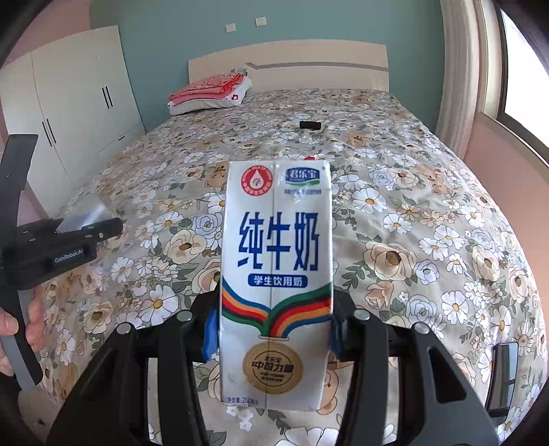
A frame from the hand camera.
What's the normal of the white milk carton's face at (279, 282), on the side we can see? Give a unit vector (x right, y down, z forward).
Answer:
x=-0.11, y=-0.21, z=-0.97
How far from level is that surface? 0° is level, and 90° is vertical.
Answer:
35 degrees
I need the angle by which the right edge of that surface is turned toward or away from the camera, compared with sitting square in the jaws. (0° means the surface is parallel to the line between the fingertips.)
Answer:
Toward the camera by 7 degrees
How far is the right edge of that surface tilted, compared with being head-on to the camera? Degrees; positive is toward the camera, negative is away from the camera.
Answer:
5
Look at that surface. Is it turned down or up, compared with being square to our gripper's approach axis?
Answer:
Up
